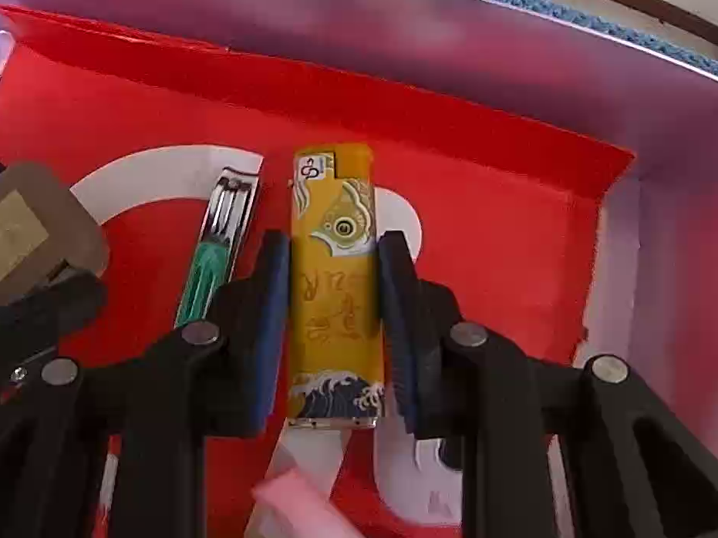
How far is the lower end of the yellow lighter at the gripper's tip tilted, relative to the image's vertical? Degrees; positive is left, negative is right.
-1
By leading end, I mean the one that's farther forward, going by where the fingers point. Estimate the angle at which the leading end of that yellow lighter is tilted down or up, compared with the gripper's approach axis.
44° up
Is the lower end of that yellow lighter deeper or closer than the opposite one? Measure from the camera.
closer
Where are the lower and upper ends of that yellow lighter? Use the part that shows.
(336, 429) and (333, 143)
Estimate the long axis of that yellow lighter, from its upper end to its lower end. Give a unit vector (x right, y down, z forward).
[0.03, 0.97, -0.24]
